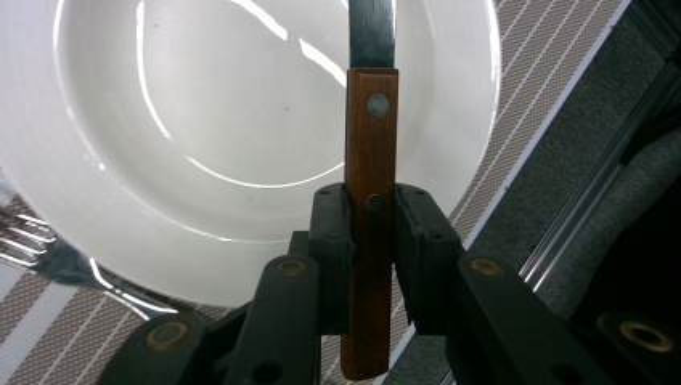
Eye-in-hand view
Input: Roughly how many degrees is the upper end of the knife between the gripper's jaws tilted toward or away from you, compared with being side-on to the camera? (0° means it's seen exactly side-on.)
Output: toward me by 15 degrees
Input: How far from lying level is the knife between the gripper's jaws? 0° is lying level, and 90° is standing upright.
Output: 8 degrees
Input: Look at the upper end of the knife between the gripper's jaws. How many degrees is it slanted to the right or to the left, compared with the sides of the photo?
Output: 0 degrees
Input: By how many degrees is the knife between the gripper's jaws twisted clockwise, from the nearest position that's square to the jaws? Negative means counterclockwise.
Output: -1
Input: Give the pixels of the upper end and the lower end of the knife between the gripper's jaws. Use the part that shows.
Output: (372,0) and (371,380)
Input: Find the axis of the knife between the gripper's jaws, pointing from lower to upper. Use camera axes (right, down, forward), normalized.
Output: [-0.01, -0.98, -0.21]
